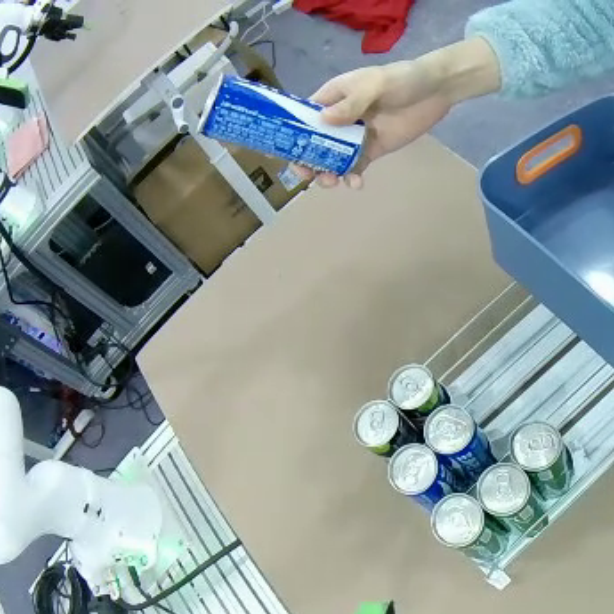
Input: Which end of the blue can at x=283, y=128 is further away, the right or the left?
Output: Right
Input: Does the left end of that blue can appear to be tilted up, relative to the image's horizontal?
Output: Yep
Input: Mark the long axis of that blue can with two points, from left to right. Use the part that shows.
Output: x=207, y=100 and x=358, y=158
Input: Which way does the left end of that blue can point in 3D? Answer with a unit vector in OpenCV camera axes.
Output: x=-0.91, y=-0.28, z=-0.29
